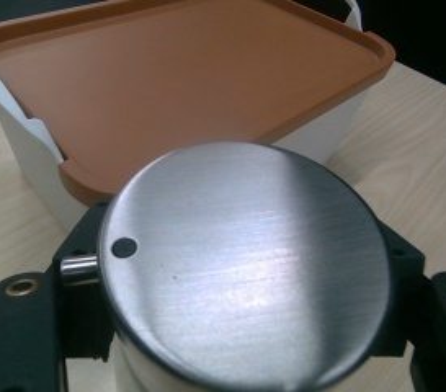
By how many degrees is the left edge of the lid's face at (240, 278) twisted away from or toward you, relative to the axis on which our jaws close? toward by 1 degree
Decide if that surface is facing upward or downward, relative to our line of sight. up
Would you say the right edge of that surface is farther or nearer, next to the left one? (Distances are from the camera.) farther
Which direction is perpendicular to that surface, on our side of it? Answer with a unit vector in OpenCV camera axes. (0.09, -0.66, -0.75)
